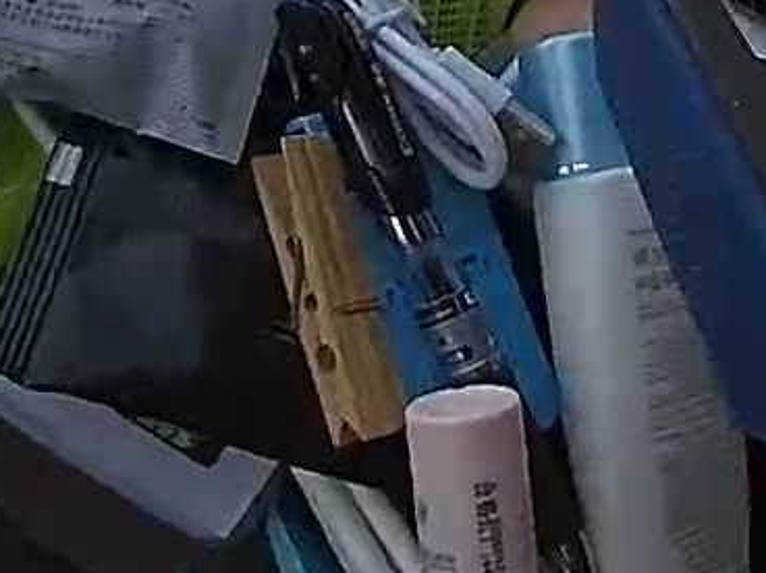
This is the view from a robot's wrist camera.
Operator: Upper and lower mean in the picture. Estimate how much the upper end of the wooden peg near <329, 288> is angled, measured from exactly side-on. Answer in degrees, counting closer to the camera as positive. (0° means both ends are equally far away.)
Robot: -6
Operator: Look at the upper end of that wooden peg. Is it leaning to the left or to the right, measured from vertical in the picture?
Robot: To the left
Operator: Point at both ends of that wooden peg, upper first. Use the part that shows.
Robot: <288, 133> and <372, 441>
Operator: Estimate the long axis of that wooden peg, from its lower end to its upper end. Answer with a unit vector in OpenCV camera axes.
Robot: [-0.27, -0.96, 0.10]
